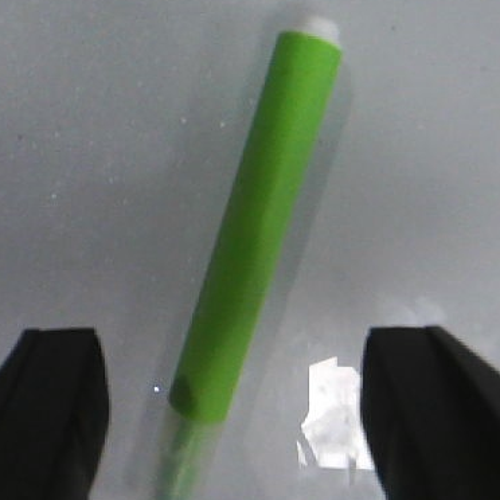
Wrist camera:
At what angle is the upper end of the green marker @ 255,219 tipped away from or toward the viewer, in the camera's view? 7° toward
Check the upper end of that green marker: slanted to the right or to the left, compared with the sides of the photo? Right
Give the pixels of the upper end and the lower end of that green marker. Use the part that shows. 318,17 and 192,422
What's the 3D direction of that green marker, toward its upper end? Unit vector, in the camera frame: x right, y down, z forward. (0.30, -0.94, -0.16)
